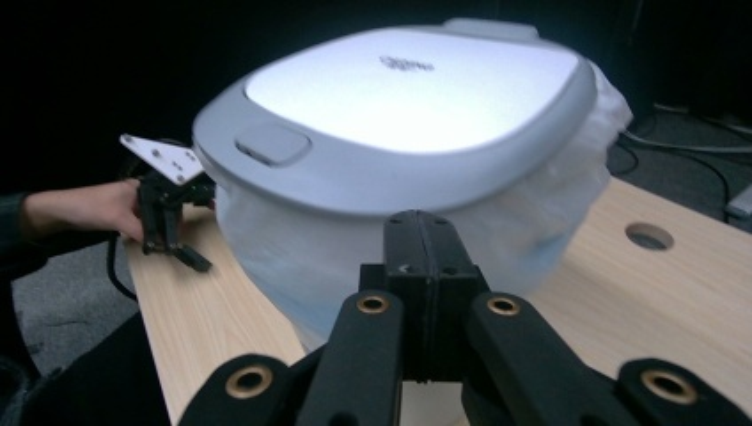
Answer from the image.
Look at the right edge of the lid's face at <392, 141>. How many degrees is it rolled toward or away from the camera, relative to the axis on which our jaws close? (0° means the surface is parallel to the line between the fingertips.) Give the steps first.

Normal (right, down, forward): [-0.09, -0.75, -0.66]
Line between the fingertips: [1.00, 0.01, 0.01]
Result: 6° toward

